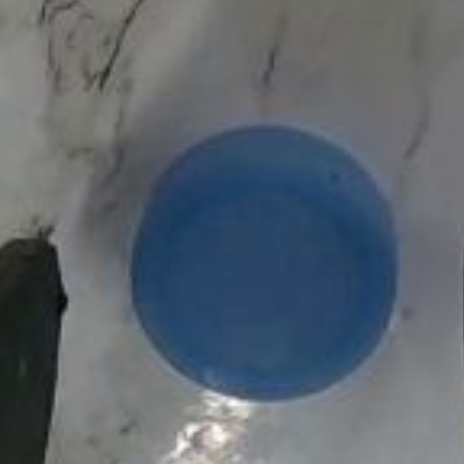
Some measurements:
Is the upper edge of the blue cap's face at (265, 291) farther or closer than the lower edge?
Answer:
closer
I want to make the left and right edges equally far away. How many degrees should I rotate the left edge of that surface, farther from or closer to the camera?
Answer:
turn it 3 degrees closer to the camera
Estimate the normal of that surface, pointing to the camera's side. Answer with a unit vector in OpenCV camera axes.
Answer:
(-0.08, 0.35, -0.93)
